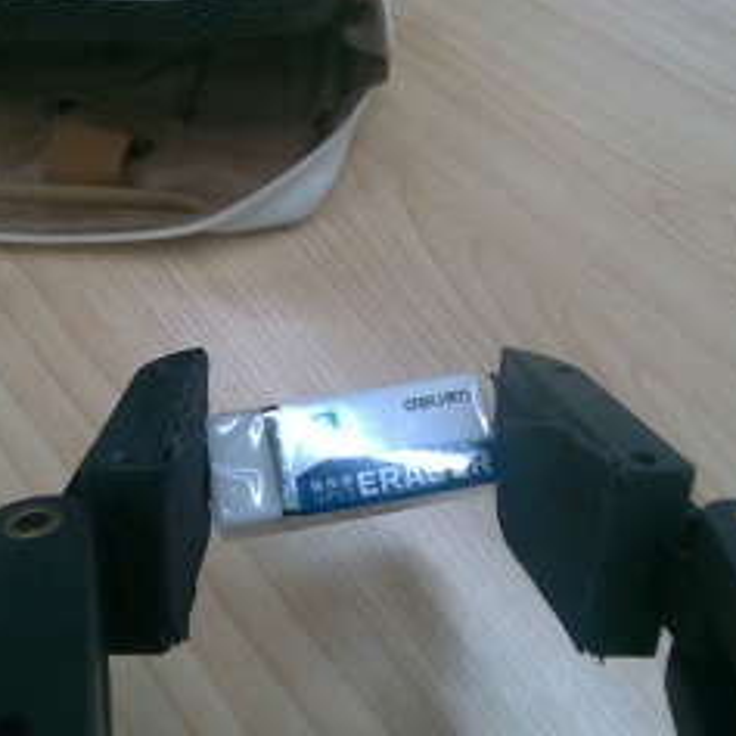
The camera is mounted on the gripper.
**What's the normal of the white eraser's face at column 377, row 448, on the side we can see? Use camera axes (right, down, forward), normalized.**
[0.15, -0.29, -0.95]

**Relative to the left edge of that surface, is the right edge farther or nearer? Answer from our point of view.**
Farther.

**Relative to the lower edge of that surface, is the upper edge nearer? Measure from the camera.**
No.

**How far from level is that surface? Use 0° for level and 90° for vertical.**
15°.

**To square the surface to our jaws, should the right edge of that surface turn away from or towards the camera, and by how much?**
Turn it 2° towards the camera.

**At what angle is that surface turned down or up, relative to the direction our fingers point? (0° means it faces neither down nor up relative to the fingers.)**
35° up.

